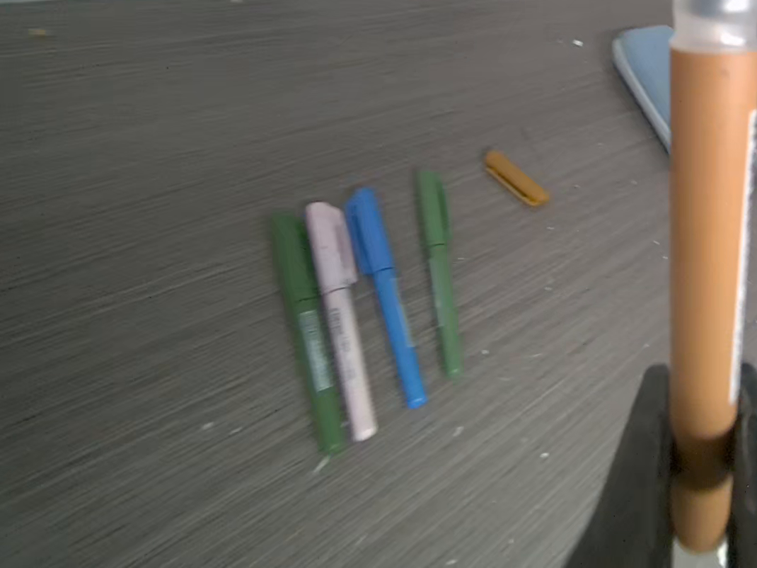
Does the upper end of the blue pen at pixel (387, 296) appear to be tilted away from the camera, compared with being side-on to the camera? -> Yep
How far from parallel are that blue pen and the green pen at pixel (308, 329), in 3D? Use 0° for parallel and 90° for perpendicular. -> 1°
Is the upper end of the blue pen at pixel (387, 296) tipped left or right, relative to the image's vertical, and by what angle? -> Left by 17°
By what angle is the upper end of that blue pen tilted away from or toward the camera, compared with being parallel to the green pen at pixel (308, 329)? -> 0°
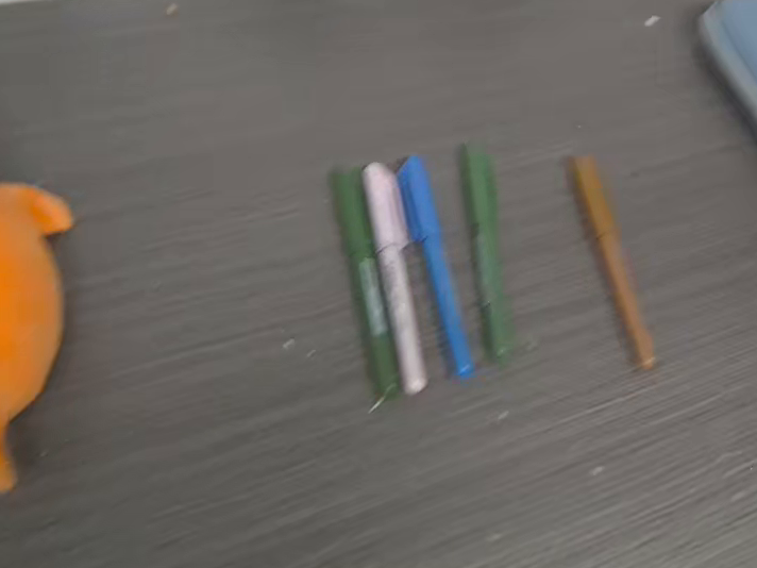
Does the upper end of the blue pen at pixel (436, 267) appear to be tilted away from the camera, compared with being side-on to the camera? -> Yep
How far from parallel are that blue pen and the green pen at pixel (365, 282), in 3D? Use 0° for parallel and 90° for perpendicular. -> 3°
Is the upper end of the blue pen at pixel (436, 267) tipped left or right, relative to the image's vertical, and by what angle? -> Left by 15°
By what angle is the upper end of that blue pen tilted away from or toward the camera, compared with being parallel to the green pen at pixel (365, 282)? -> Toward by 3°
